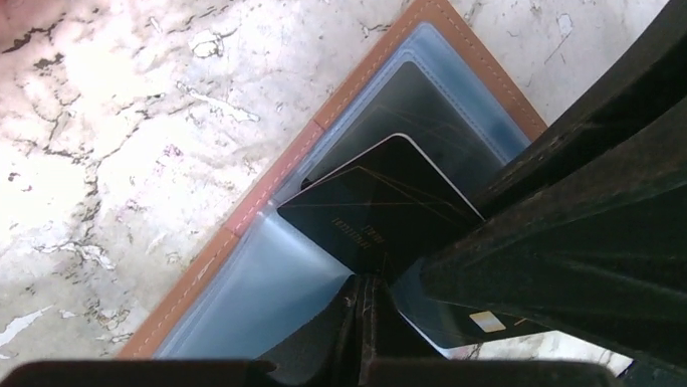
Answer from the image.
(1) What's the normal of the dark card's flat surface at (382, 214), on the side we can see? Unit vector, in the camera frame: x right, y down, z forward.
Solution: [-0.40, 0.63, -0.67]
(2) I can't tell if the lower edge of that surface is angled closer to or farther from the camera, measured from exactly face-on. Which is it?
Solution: farther from the camera
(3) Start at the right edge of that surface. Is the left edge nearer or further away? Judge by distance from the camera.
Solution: further away
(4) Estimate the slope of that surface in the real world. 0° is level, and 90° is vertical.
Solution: 53 deg
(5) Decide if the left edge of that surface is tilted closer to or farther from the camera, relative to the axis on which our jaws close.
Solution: farther from the camera
